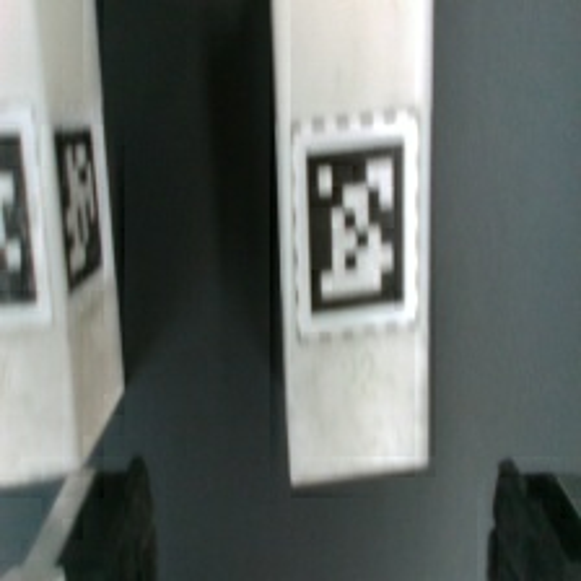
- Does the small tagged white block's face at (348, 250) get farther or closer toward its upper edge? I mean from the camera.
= closer
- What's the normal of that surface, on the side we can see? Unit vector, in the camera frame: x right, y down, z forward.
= x=0.06, y=0.22, z=-0.97
